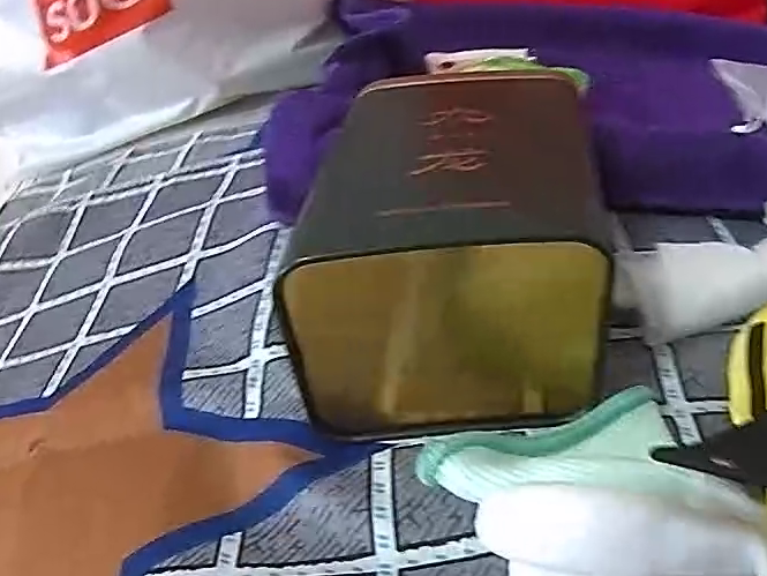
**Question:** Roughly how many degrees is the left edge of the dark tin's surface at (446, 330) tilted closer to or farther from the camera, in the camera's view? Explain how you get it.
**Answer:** Normal (right, down, forward): [-0.09, 0.61, -0.79]
Result: Farther by 2°.

